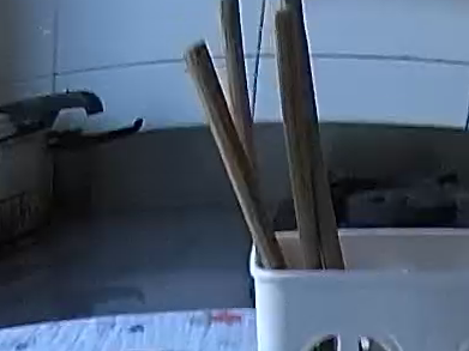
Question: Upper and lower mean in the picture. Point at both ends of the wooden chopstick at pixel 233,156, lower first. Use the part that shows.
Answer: 275,270 and 194,44

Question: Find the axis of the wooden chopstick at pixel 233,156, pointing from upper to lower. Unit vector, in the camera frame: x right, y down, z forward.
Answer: [0.33, 0.82, 0.46]

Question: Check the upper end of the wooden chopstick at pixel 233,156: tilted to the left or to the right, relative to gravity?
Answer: left

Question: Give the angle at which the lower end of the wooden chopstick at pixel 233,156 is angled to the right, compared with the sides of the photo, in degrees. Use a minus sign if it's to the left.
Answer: 20

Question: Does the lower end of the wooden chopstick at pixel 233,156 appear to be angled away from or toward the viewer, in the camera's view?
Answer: away

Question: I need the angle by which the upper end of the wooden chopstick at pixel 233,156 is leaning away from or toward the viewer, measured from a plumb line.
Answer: toward by 20 deg

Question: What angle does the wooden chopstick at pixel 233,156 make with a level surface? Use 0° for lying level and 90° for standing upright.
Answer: 63 deg

